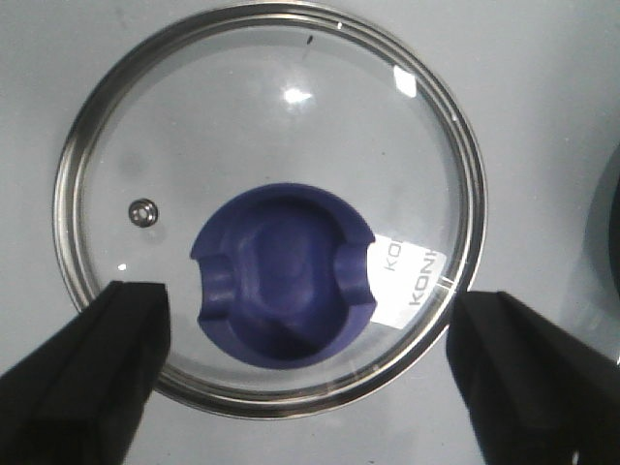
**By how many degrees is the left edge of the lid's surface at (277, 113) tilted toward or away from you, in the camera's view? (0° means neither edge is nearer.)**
4° toward me

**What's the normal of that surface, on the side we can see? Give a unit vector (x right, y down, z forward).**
(0.13, 0.29, -0.95)

